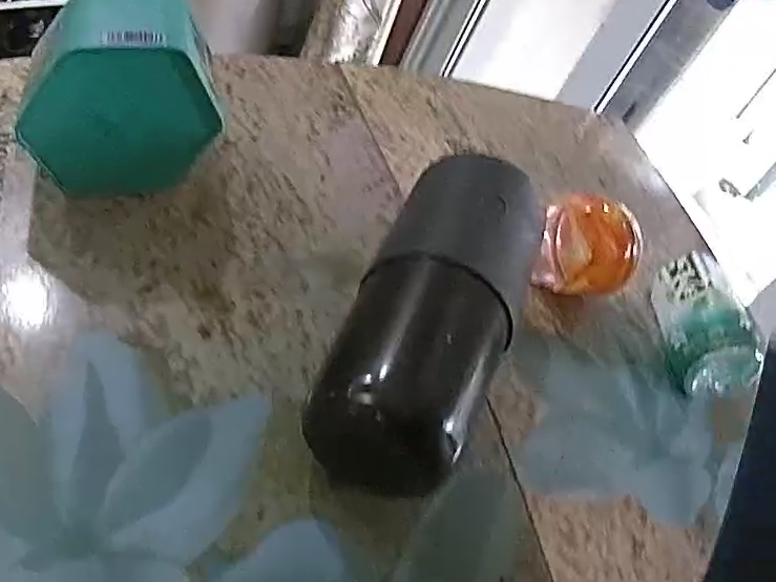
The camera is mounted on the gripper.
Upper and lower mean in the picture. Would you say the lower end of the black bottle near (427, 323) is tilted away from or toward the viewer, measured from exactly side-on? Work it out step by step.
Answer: Ends: lower (350, 487); upper (501, 159)
Axis, upper to lower (right, down, forward): x=-0.37, y=0.71, z=-0.59
Result: Toward the viewer
